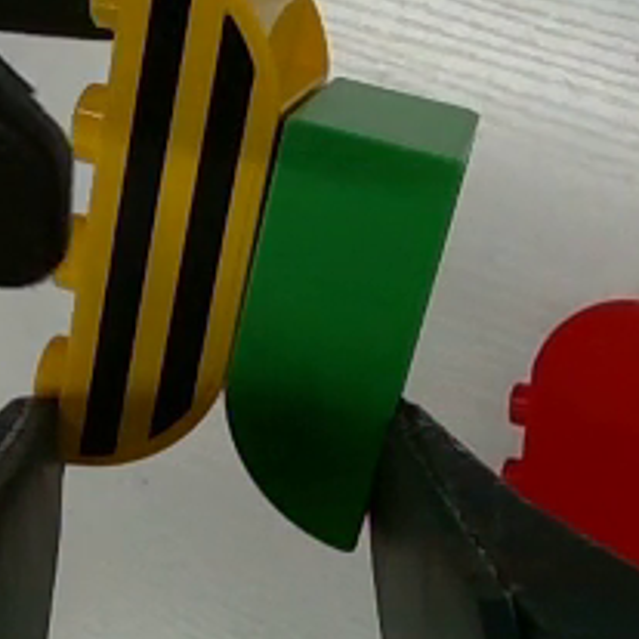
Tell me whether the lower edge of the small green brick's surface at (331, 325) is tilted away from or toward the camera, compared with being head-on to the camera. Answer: away
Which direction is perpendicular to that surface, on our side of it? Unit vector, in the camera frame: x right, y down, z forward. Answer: (-0.11, 0.35, -0.93)
